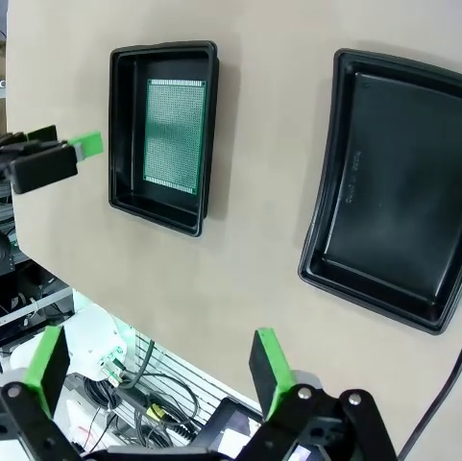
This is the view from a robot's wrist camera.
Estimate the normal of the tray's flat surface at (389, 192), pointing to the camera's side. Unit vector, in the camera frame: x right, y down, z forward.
x=-0.49, y=0.25, z=-0.84
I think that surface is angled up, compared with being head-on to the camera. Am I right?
nope
